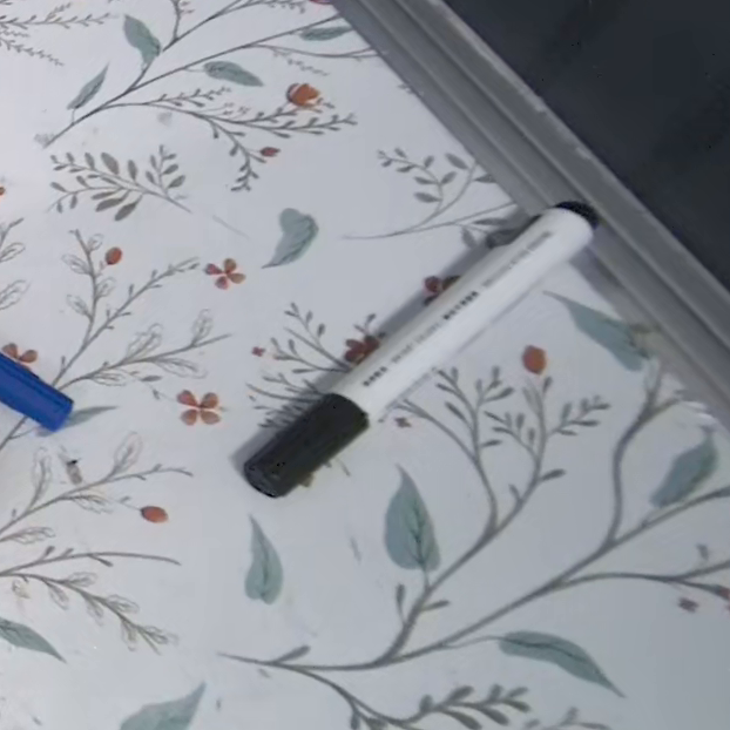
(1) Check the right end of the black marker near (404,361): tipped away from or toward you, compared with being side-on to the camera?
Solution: Away.
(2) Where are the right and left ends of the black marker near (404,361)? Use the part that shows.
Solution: (585,205) and (256,488)
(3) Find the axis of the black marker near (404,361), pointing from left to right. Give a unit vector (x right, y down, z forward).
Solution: x=0.57, y=-0.60, z=0.56
